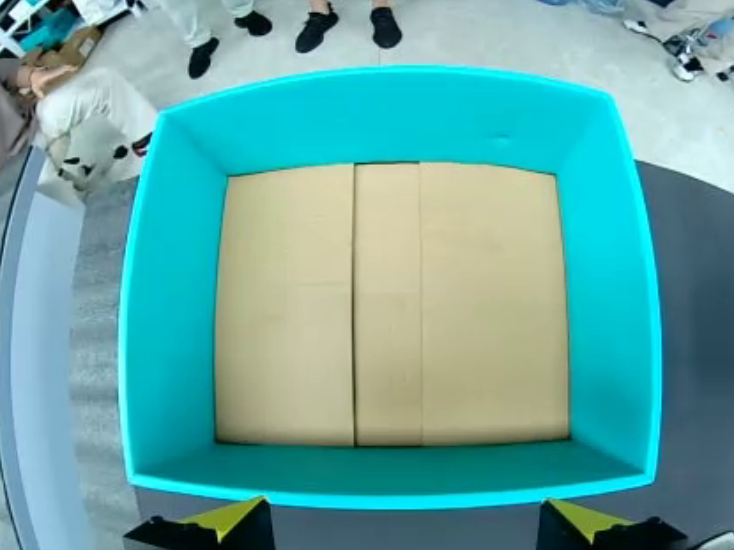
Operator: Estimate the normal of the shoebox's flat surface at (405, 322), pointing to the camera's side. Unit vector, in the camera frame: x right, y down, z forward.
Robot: x=-0.09, y=-0.23, z=-0.97
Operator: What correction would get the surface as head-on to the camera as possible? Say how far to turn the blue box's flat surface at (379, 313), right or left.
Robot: Turn it 3 degrees right.
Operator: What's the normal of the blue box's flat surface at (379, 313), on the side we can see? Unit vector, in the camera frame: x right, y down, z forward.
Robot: x=-0.09, y=-0.23, z=-0.97
